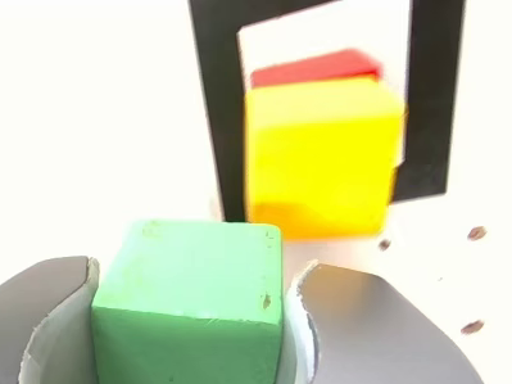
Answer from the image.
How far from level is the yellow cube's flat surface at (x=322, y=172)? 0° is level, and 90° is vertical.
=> 2 deg
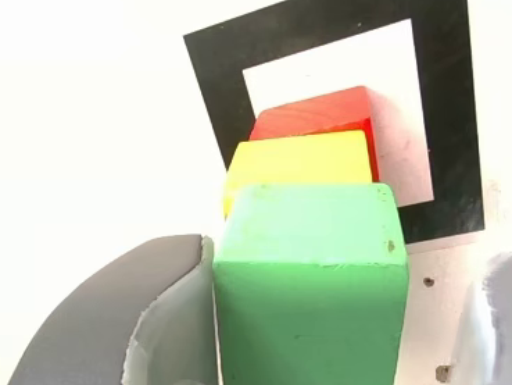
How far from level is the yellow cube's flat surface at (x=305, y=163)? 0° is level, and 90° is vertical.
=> 86 deg
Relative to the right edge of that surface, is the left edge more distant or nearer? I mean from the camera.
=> more distant
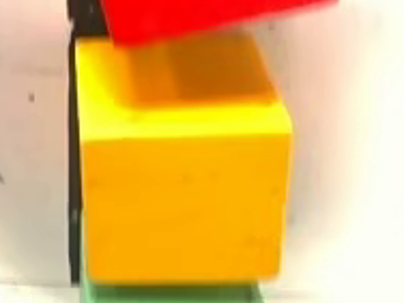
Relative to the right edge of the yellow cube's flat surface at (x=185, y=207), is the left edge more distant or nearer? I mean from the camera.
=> nearer
